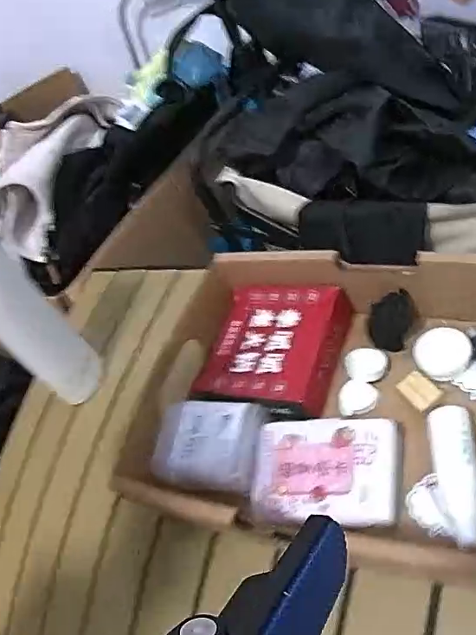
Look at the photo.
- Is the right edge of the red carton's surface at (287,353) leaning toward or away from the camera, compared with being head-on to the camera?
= toward
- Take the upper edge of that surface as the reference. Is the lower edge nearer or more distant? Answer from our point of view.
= nearer
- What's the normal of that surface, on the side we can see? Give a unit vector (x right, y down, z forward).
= (-0.48, -0.59, -0.65)
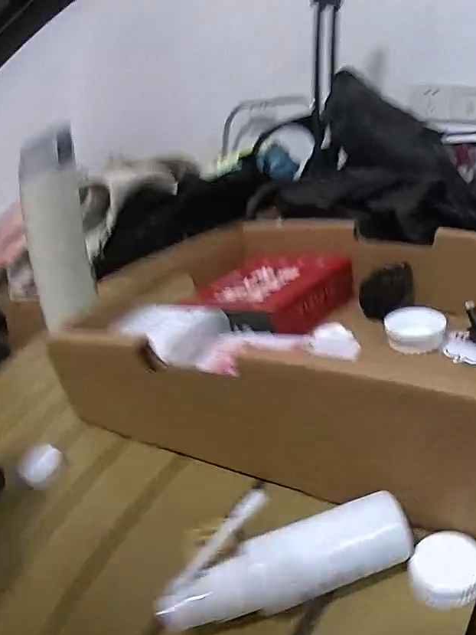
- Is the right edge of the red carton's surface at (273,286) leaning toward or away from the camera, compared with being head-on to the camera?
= toward
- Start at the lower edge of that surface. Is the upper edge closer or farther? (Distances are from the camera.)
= farther
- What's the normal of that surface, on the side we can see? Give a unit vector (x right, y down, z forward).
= (-0.25, -0.90, -0.36)
